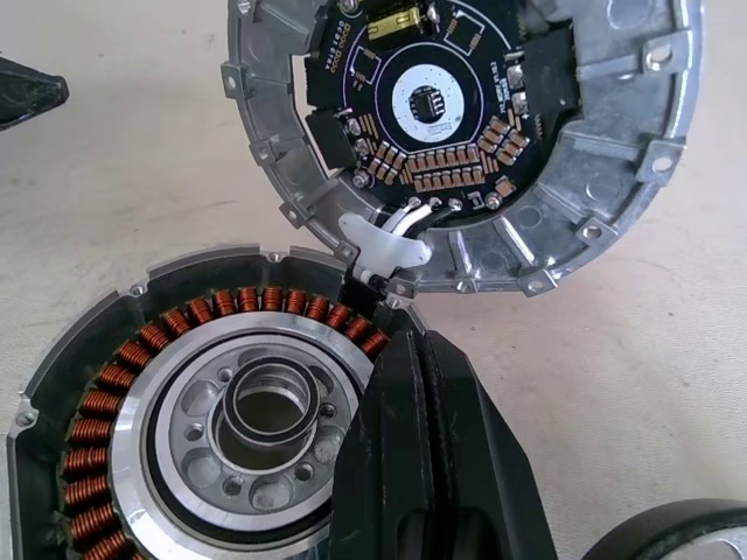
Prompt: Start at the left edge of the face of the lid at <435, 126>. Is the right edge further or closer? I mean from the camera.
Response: closer

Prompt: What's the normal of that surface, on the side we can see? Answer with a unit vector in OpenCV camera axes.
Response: (-0.30, 0.42, -0.86)

